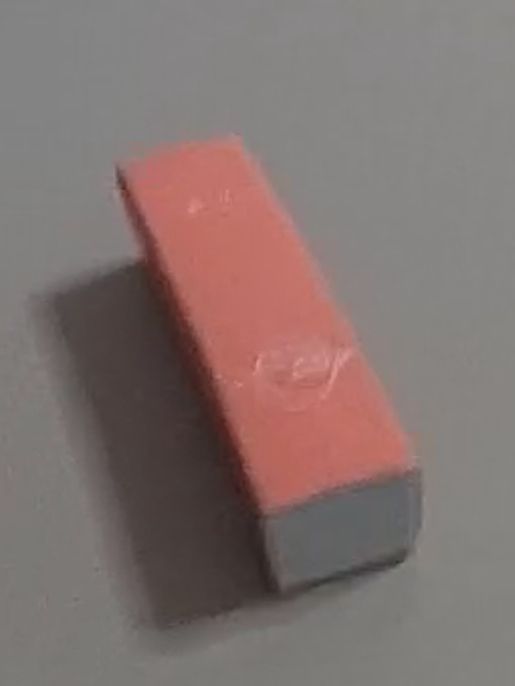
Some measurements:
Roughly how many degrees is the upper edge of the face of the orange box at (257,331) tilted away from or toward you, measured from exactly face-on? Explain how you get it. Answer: Normal (right, down, forward): [-0.09, -0.66, -0.75]
Result: Away by 42°
